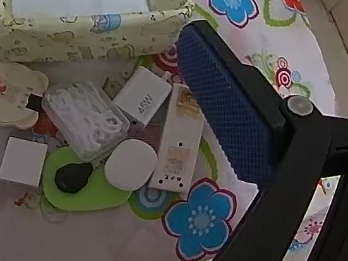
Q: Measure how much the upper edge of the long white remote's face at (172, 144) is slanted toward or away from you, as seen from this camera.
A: away by 11 degrees
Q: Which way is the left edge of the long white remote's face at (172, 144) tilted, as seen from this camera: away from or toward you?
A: toward
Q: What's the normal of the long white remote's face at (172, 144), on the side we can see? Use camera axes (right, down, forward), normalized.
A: [0.35, -0.22, -0.91]
